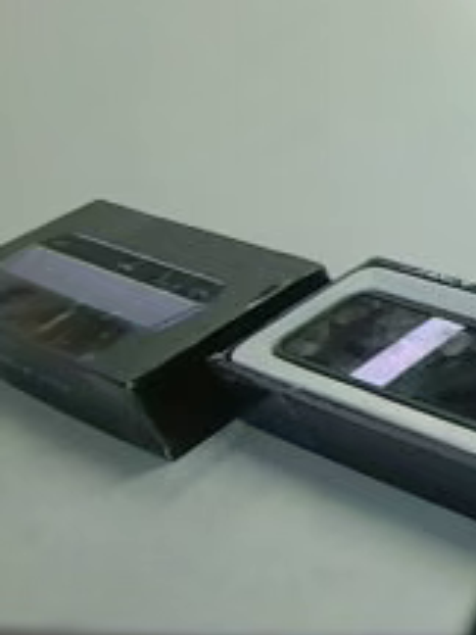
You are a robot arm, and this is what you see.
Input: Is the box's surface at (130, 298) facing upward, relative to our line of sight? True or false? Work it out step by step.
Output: Normal (right, down, forward): [-0.39, -0.78, -0.48]
Result: True
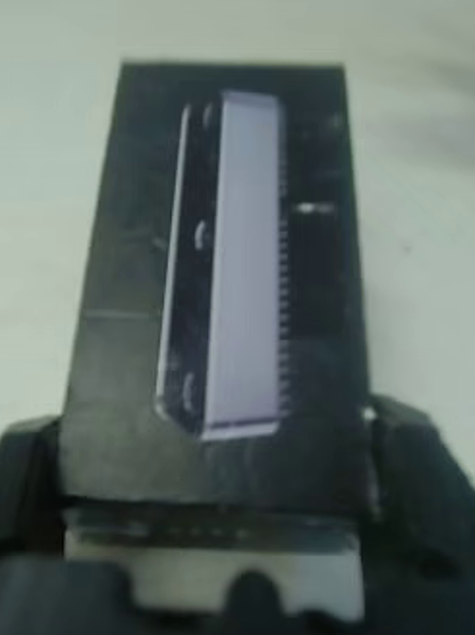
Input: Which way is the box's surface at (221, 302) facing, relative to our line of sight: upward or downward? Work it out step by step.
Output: Normal (right, down, forward): [0.02, -0.64, -0.77]
Result: Upward
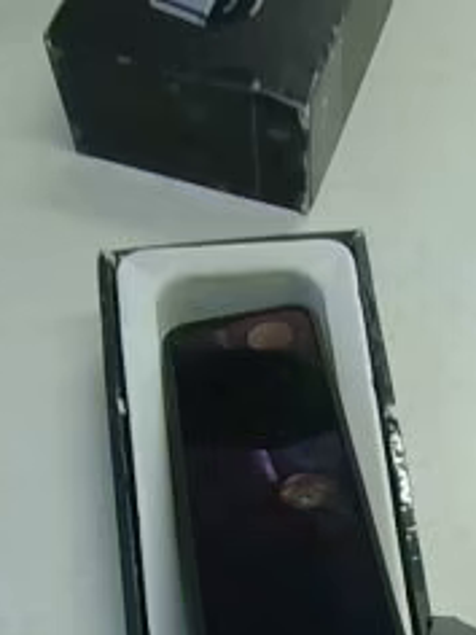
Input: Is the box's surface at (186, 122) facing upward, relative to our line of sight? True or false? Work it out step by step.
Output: Normal (right, down, forward): [-0.34, 0.71, -0.62]
Result: False
